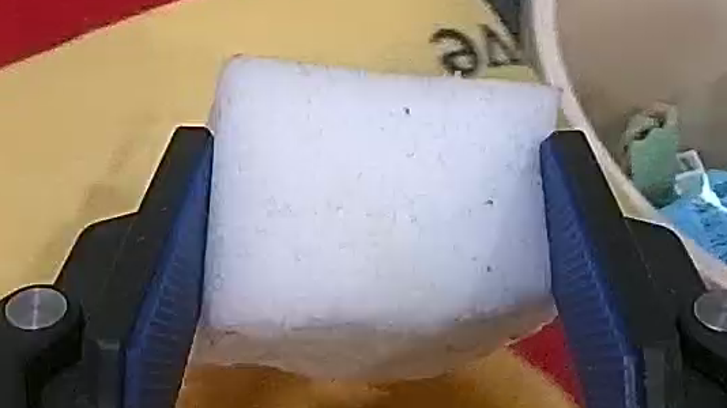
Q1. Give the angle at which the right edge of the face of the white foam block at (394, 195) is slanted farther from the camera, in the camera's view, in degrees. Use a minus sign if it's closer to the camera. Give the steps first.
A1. Normal (right, down, forward): [0.28, -0.37, -0.89]
Result: 19

